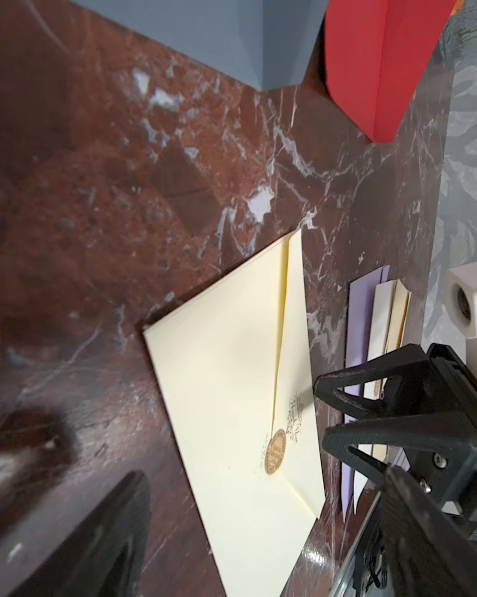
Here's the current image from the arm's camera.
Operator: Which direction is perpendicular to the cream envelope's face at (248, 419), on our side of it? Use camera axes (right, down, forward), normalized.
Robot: (0.78, 0.13, -0.62)
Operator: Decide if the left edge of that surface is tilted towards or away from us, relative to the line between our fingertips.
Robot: Towards us.
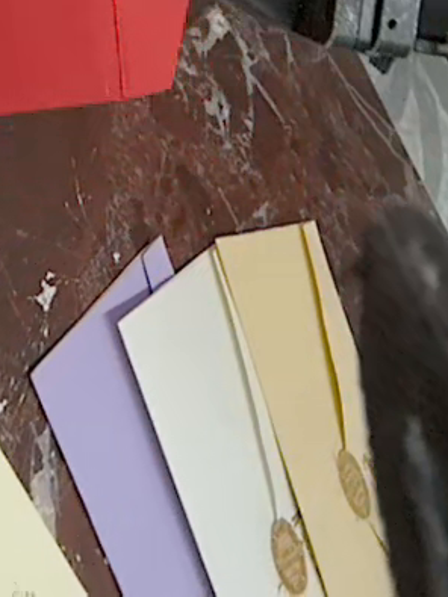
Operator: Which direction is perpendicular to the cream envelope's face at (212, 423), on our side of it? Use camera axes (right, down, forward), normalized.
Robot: (0.79, -0.28, -0.54)
